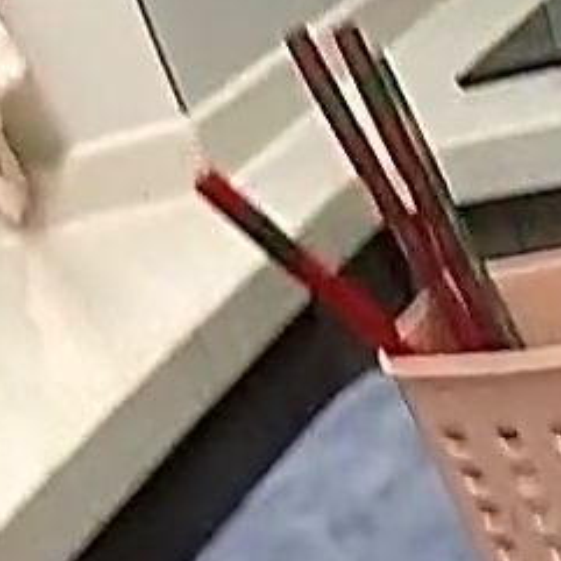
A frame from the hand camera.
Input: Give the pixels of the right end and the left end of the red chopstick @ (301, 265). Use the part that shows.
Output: (408, 356) and (196, 173)
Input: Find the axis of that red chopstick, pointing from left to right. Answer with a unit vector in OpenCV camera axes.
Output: x=0.73, y=0.61, z=0.30
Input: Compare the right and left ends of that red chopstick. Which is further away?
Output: The right end
